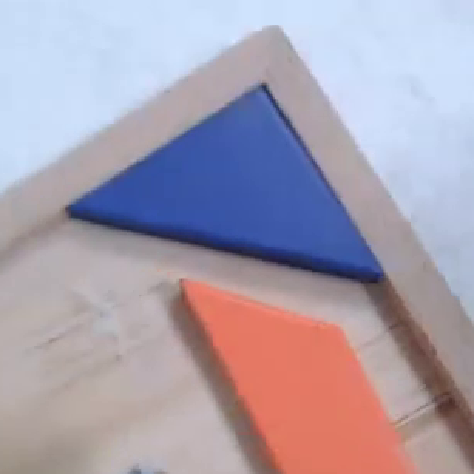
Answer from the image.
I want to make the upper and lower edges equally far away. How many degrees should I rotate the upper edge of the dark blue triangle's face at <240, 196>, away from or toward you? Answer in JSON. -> {"turn": "toward", "degrees": 19}
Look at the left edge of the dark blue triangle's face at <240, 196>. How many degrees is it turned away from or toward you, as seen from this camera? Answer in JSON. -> {"direction": "toward", "degrees": 2}
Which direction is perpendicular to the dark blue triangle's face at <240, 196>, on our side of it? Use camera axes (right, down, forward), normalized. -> x=0.02, y=-0.28, z=-0.96
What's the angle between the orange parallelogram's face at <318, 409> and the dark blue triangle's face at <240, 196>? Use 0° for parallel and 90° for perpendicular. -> 4 degrees
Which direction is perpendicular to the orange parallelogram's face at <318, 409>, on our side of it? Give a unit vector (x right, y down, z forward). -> x=0.02, y=-0.21, z=-0.98
